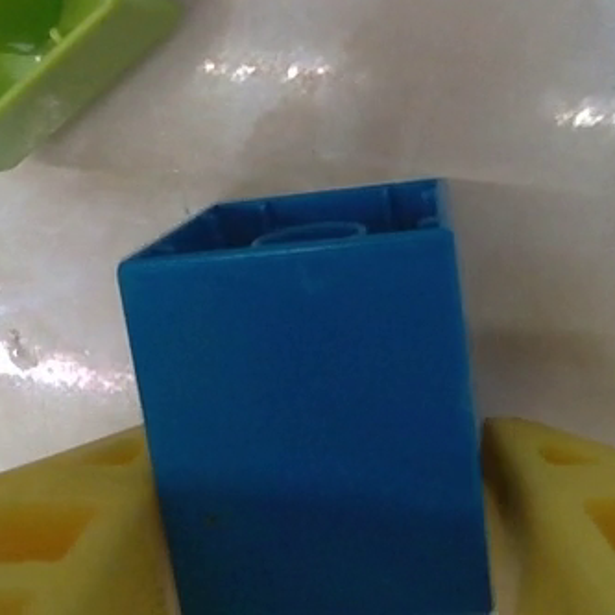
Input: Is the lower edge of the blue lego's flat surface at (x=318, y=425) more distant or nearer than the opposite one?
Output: More distant
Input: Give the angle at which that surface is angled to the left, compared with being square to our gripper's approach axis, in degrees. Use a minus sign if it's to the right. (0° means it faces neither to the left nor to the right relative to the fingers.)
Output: 6
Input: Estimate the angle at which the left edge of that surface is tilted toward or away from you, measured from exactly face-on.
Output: 8 deg away from me
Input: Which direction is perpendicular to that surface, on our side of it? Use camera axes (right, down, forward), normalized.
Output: [-0.14, 0.37, -0.92]
